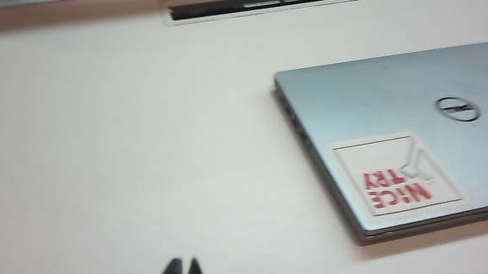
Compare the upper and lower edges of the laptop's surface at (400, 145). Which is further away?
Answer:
The upper edge
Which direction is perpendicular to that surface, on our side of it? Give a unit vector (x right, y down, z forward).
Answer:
x=0.02, y=-0.73, z=-0.68
